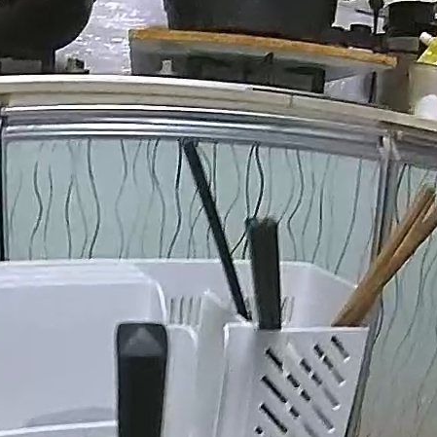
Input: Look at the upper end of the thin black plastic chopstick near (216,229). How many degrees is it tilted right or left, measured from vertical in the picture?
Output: 18° left
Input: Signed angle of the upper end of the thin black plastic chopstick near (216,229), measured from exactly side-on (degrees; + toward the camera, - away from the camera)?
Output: 16
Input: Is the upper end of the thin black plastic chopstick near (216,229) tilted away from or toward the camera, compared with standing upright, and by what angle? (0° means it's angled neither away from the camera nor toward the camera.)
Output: 8° toward the camera
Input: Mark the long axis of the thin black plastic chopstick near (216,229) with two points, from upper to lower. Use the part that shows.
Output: (186,139) and (244,321)
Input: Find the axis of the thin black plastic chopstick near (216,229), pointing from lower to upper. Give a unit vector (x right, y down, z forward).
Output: [-0.28, -0.93, -0.26]
